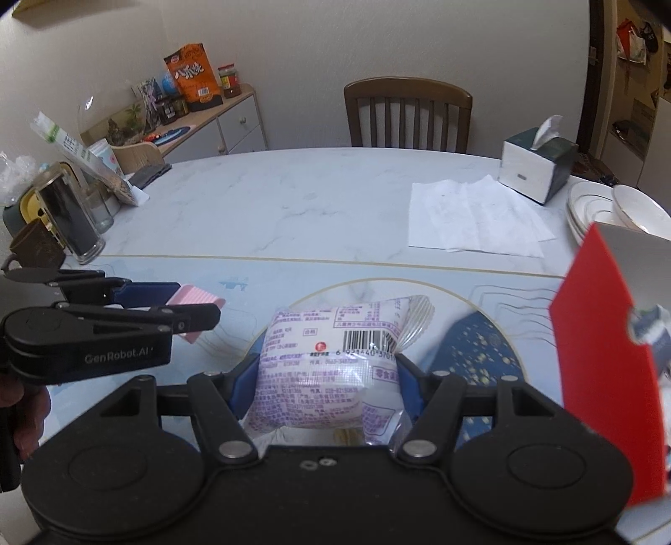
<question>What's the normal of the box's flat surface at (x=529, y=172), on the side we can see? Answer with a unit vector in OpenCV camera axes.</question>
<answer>(-0.79, 0.49, -0.37)</answer>
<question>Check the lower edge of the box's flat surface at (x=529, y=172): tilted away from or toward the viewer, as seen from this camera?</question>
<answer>Away</answer>
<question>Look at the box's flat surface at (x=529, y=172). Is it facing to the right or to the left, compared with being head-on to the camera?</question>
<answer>Left</answer>
